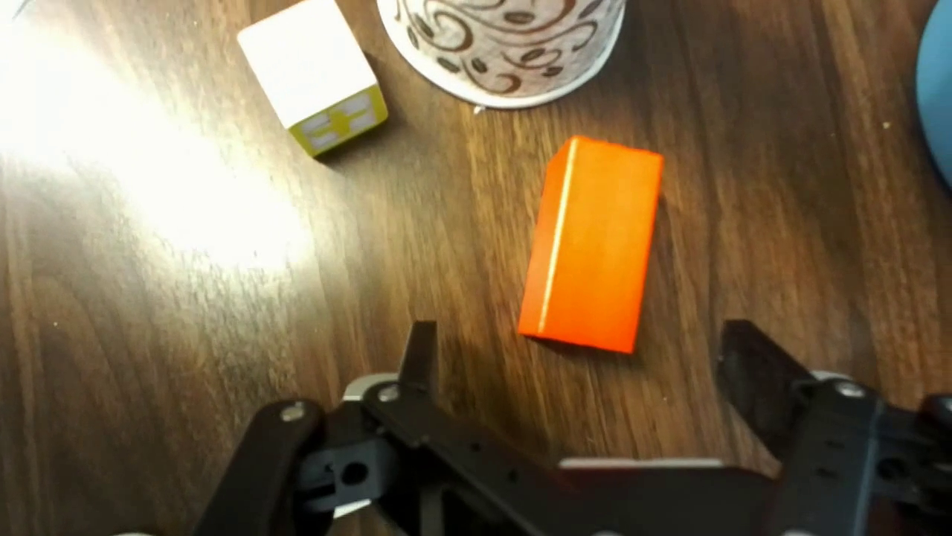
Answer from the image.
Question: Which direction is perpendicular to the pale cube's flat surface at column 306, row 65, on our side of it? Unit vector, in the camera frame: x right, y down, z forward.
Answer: (0.10, -0.04, -0.99)

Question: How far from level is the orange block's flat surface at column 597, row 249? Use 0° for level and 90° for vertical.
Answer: 4°

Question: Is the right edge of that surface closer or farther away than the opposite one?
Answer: farther away

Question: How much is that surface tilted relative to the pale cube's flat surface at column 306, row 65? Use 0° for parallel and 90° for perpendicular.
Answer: 2°

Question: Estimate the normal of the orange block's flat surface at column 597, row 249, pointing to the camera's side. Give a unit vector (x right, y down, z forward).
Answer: (0.14, -0.02, -0.99)

